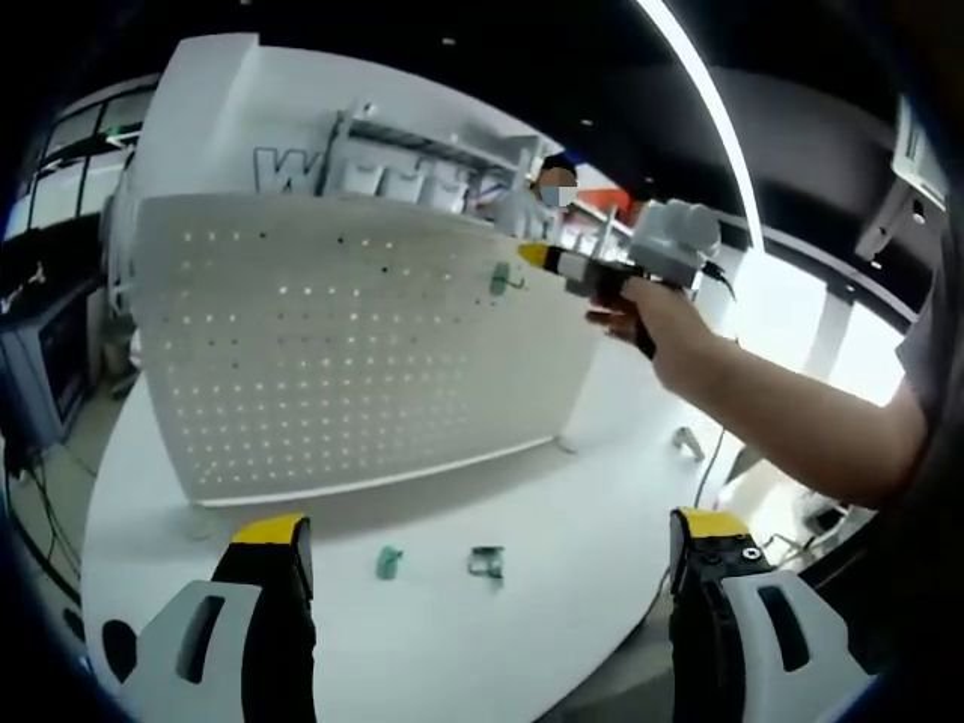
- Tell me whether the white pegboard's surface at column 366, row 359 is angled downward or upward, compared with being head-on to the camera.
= downward
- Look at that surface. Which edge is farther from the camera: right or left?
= the right edge
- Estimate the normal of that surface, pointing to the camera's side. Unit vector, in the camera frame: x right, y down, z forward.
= [0.56, 0.44, -0.71]
